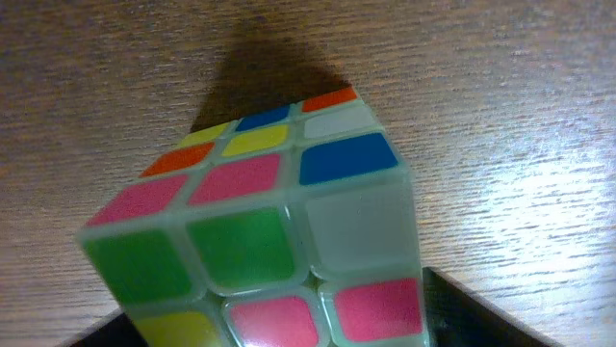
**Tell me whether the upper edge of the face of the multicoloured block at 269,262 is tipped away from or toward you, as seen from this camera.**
Toward me

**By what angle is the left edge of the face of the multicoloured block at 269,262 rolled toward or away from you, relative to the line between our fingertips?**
0°

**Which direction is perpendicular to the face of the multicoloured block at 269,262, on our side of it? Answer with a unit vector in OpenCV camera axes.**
(0.00, 0.43, -0.91)

